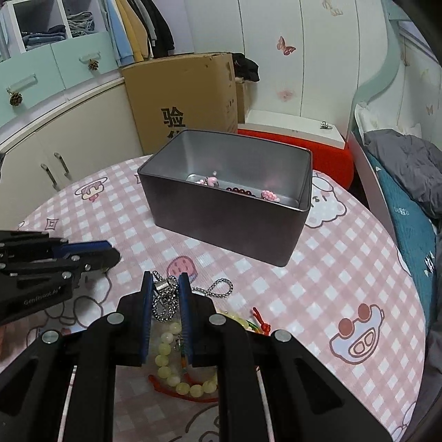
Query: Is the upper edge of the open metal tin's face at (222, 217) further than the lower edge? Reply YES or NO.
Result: NO
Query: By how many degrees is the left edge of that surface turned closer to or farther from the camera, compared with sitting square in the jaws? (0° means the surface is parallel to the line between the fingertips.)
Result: 31° farther.
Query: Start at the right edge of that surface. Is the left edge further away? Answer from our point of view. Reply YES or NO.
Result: YES
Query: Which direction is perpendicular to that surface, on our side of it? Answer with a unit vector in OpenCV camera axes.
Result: x=-0.36, y=0.68, z=-0.63
